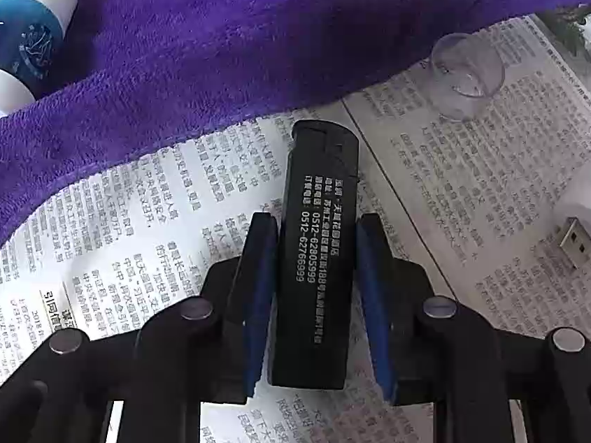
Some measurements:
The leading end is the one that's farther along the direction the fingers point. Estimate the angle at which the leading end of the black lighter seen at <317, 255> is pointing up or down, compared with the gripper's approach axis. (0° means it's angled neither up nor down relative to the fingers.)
Up by 49 deg

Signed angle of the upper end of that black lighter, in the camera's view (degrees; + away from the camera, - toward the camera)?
8

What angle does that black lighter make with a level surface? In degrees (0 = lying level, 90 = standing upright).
4 deg

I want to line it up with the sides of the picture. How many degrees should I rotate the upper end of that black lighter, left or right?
Turn it left by 5 deg

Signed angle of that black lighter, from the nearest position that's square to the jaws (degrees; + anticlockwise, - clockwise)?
-7

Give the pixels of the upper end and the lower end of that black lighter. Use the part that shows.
<329, 120> and <304, 389>

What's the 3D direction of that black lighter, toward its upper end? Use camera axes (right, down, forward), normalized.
(0.11, -0.97, 0.21)

